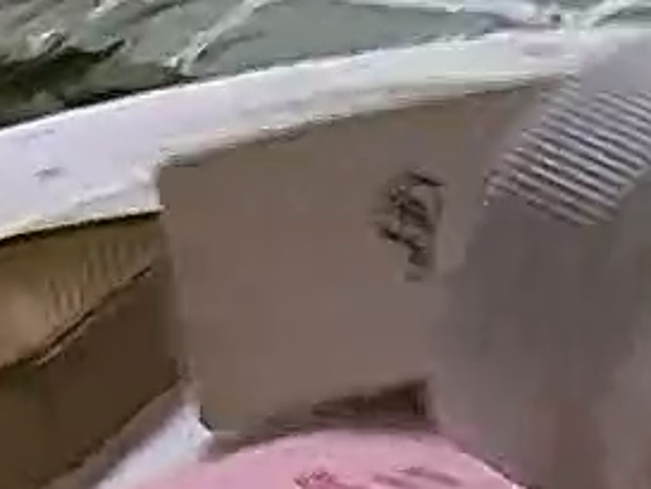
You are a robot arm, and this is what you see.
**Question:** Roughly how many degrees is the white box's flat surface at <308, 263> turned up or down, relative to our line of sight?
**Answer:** 7 deg up.

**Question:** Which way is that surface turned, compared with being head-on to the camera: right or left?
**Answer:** Left.

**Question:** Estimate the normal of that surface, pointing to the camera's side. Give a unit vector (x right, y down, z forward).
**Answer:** [-0.20, -0.14, -0.97]

